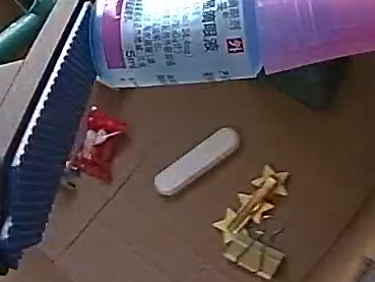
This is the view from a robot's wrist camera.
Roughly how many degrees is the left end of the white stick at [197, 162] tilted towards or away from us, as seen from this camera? 5 degrees away from us
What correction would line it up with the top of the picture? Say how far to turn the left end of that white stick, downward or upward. Turn it 36 degrees upward
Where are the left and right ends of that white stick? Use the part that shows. [156, 191] and [238, 133]
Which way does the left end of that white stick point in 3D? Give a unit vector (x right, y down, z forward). [-0.80, 0.60, 0.07]
